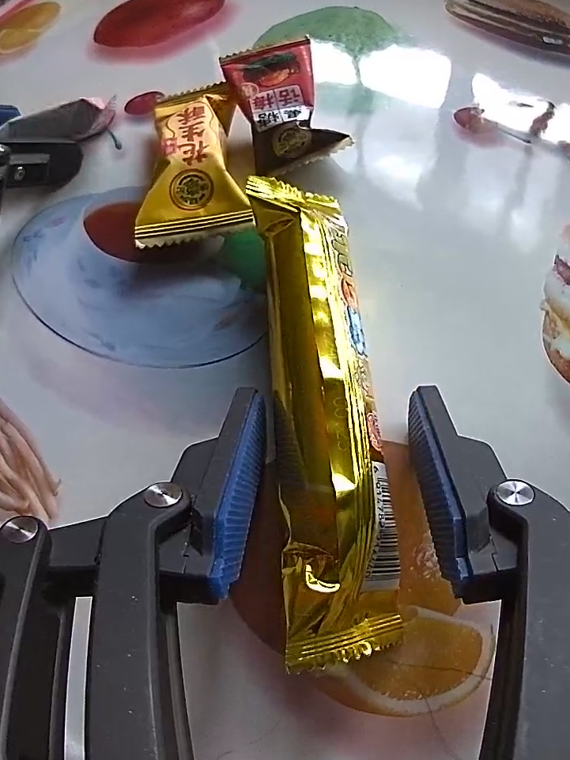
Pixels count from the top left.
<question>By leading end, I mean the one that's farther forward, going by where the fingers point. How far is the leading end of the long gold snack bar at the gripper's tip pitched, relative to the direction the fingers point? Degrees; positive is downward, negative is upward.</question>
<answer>-50</answer>
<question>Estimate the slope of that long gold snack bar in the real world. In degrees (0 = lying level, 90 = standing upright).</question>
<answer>8 degrees</answer>
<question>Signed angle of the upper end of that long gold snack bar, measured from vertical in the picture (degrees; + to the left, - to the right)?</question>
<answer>5</answer>
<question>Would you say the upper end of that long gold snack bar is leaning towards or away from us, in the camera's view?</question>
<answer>Away</answer>
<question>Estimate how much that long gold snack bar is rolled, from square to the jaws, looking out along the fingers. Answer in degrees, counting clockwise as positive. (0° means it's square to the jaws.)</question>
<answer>-7</answer>
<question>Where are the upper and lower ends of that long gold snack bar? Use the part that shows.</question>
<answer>(x=304, y=172) and (x=347, y=666)</answer>
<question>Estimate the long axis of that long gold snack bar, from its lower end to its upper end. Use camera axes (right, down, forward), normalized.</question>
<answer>(-0.06, -0.97, 0.23)</answer>
